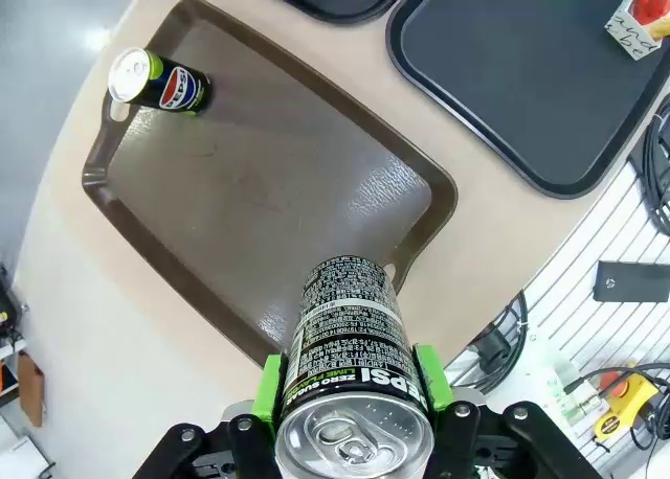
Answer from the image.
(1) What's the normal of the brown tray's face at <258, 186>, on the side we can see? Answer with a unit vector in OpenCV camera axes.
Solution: [-0.21, 0.16, -0.97]
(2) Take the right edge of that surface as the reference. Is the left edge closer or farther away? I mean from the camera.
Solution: farther away
